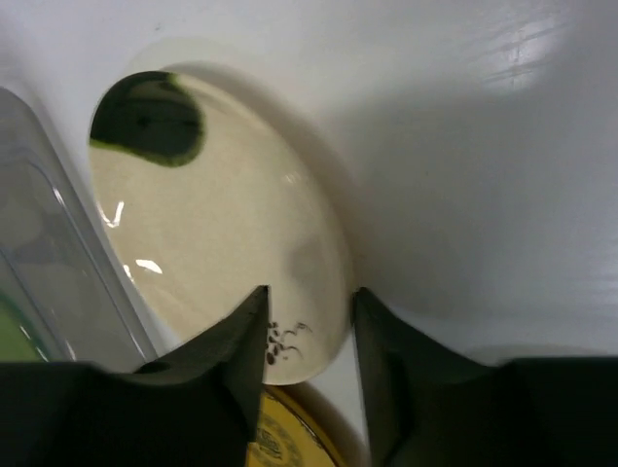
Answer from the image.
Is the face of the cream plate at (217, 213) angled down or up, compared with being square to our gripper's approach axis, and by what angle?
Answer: Up by 20°
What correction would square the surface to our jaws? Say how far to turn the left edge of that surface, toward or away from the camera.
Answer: Turn it toward the camera by 29°
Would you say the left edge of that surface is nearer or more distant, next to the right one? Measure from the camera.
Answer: More distant
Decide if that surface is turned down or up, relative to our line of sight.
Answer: Down
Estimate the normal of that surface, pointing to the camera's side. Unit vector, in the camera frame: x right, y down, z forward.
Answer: (-0.50, 0.41, -0.76)
